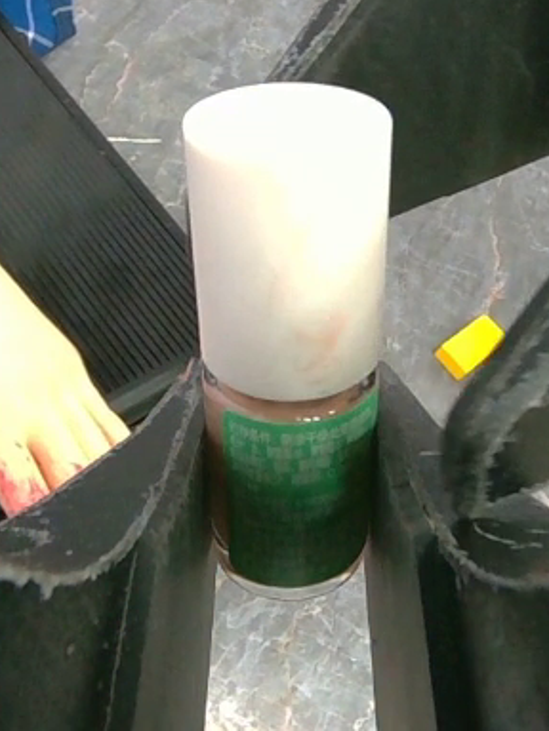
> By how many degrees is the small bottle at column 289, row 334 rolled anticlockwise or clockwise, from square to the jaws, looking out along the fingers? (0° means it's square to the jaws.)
0°.
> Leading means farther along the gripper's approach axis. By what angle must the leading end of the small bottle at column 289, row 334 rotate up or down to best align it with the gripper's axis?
Turn it down by 71°.
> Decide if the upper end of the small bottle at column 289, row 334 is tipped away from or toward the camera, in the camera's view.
Toward the camera.
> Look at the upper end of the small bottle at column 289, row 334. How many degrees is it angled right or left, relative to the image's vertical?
Left by 1°.
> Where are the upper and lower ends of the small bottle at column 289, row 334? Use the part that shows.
column 285, row 82 and column 294, row 597
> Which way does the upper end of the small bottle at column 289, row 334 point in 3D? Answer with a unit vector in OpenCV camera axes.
(-0.03, -0.79, -0.61)
